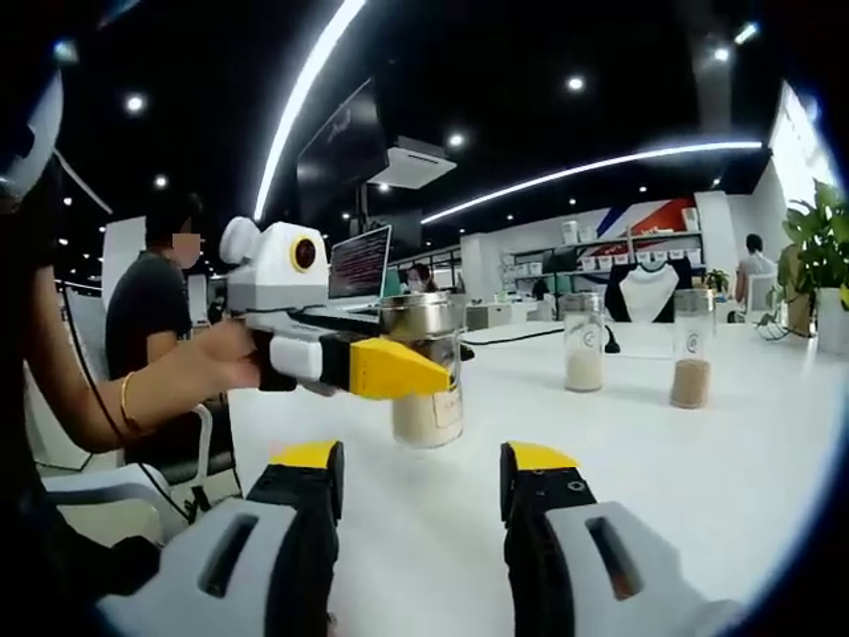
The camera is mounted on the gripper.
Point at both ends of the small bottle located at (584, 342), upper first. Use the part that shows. (580, 293) and (584, 390)
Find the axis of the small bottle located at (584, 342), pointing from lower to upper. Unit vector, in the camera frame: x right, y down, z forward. (-0.12, -0.99, -0.03)
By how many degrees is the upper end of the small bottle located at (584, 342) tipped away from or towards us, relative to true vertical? 0 deg.
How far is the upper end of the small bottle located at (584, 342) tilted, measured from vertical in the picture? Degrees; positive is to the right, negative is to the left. -2
